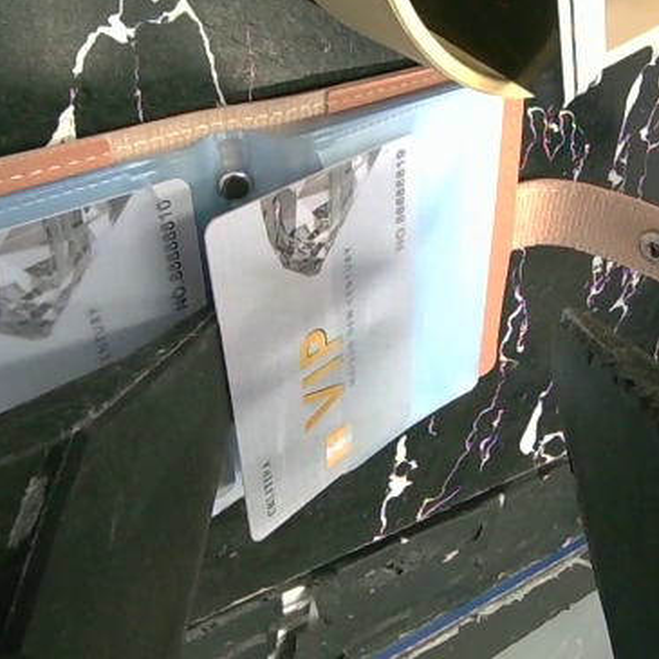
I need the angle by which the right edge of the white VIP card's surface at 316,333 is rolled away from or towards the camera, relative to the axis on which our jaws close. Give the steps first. Normal (right, down, forward): (0.66, 0.45, -0.60)
Line between the fingertips: (0.99, 0.01, -0.11)
Result: 46 degrees away from the camera
